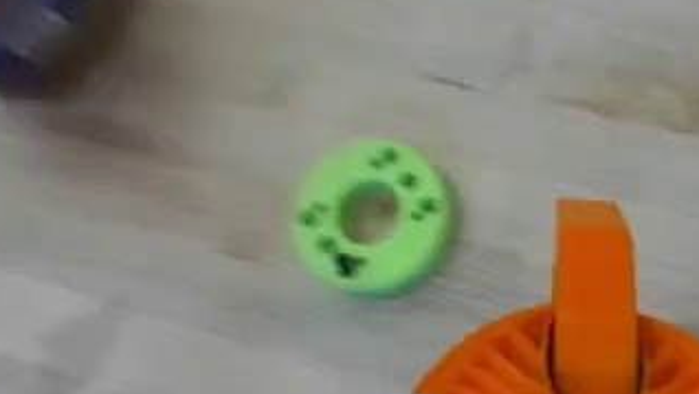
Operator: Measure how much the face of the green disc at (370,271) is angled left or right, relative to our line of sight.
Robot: Left by 22°
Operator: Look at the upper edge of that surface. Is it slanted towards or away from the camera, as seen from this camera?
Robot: Away
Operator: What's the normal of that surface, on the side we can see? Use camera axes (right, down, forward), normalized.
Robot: [-0.38, -0.34, -0.86]
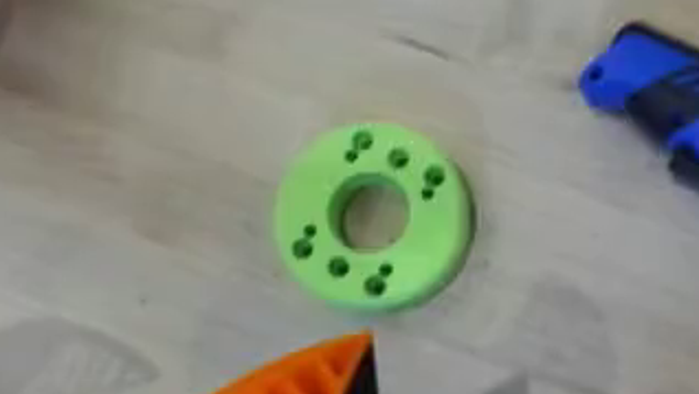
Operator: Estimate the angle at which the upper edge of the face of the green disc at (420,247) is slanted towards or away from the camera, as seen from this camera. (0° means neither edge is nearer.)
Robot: Away by 13°
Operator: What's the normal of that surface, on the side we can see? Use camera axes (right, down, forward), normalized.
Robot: [-0.27, -0.27, -0.92]
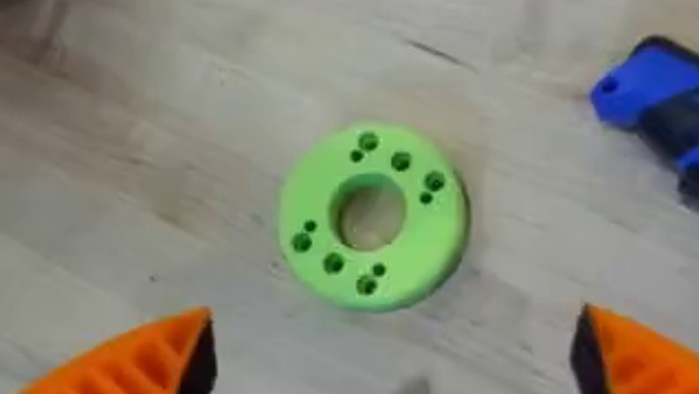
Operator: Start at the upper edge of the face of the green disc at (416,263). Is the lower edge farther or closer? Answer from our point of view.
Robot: Closer
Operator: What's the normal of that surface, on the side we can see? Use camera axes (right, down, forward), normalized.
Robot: [-0.23, -0.28, -0.93]
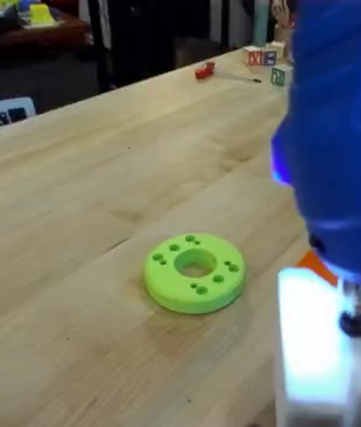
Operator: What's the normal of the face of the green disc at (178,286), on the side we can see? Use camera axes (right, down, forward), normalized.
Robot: [-0.02, -0.80, -0.59]
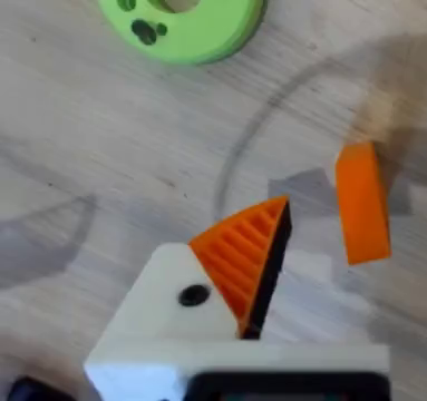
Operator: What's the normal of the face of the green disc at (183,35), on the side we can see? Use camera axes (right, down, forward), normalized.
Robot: [-0.35, 0.29, -0.89]
